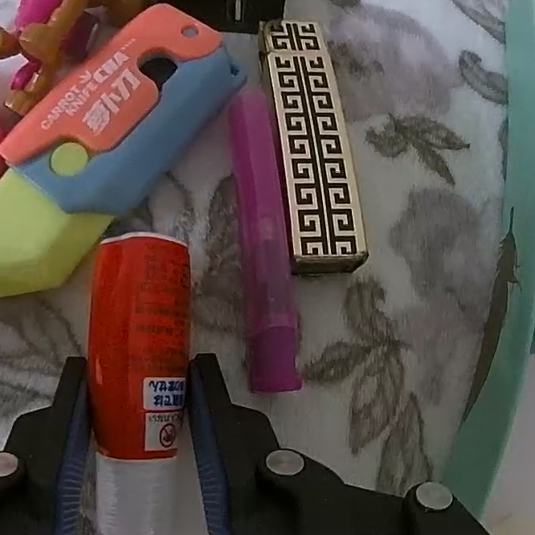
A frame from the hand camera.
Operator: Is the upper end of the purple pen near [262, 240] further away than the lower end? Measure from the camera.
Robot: Yes.
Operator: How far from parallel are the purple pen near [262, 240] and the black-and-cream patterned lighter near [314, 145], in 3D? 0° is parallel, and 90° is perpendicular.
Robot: 1°.
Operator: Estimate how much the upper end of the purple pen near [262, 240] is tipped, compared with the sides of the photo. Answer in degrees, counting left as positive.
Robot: 5
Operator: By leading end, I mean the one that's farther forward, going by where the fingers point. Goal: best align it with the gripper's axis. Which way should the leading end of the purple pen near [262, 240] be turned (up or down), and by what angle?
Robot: Turn it 55° down.
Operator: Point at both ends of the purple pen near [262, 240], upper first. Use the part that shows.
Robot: [243, 88] and [272, 392]
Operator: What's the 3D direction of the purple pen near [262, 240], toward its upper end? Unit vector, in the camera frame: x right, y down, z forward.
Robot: [-0.09, -0.96, 0.27]
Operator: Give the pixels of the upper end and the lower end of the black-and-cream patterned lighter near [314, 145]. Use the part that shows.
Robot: [285, 20] and [334, 273]
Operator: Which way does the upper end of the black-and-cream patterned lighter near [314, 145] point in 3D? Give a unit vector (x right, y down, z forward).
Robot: [-0.09, -0.96, 0.25]
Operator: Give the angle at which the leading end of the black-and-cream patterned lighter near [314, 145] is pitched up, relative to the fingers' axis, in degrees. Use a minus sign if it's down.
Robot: 56
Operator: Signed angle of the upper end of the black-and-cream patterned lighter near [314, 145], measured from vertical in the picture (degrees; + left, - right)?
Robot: 11
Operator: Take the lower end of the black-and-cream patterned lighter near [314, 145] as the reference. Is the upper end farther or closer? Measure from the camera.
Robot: Farther.
